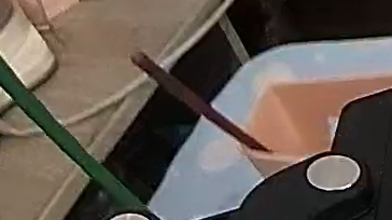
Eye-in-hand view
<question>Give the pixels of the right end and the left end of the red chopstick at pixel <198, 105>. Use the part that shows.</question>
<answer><266, 152> and <132, 54></answer>
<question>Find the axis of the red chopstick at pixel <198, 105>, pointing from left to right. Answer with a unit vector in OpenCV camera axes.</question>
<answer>[0.68, 0.49, 0.54]</answer>
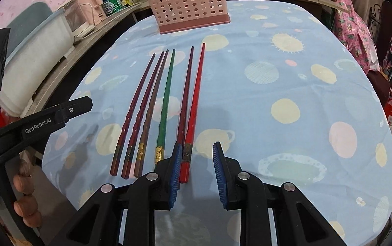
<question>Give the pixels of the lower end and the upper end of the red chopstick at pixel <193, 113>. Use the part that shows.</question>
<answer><183, 183> and <204, 42></answer>
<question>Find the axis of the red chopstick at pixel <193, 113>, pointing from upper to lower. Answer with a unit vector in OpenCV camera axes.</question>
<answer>[-0.11, 0.85, -0.52]</answer>
